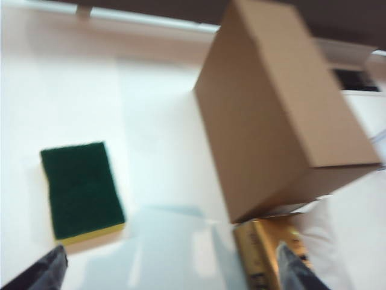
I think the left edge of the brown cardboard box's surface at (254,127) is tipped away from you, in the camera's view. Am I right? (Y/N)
Y

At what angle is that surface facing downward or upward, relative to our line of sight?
Down by 1 degree

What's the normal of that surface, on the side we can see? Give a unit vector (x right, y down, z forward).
[-0.93, 0.04, -0.36]

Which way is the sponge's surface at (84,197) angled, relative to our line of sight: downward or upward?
Up

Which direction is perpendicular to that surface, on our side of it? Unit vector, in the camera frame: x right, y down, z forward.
[0.35, -0.51, -0.78]

